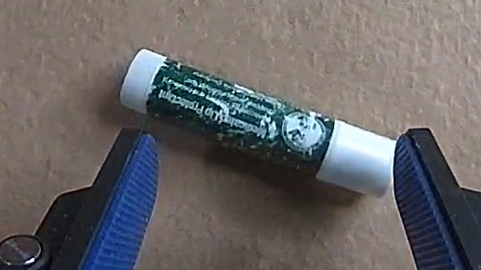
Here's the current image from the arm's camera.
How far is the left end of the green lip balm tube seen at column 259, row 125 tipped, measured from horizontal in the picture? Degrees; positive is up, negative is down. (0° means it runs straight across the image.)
20
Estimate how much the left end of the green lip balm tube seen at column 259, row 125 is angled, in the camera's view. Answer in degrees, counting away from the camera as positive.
-1
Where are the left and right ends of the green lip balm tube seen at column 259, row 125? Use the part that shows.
column 125, row 73 and column 395, row 171
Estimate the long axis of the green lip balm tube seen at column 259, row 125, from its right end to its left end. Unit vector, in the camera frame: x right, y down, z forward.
x=-0.94, y=-0.35, z=0.00
